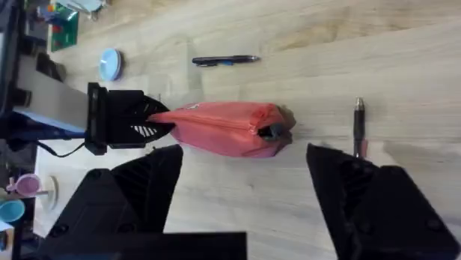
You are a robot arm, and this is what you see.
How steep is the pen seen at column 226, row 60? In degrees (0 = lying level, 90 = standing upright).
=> 0°
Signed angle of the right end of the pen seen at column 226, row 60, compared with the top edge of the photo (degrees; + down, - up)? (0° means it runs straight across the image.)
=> -3
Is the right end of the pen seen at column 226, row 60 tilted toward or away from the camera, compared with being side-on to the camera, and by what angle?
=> toward by 39°
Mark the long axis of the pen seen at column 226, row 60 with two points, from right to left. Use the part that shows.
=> column 260, row 58 and column 192, row 62
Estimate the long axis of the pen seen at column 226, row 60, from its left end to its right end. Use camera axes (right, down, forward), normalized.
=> [0.80, 0.10, -0.60]
